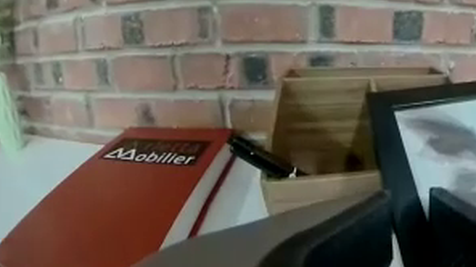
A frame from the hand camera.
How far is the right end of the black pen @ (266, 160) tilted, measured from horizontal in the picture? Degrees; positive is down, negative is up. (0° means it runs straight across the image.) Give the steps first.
Ends: right (302, 178); left (229, 140)
Result: 28

